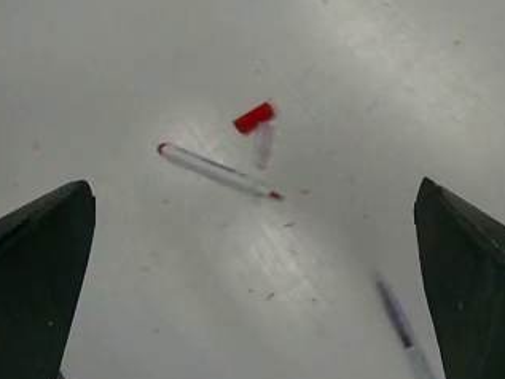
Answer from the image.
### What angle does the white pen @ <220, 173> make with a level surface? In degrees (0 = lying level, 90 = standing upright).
1 degree

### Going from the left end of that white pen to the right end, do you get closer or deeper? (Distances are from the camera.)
Closer

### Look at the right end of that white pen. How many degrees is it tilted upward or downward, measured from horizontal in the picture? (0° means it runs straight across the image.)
Down by 23 degrees

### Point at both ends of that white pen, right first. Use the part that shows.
<282, 199> and <157, 146>

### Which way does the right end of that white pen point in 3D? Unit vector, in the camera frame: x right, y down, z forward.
[0.84, 0.35, -0.42]

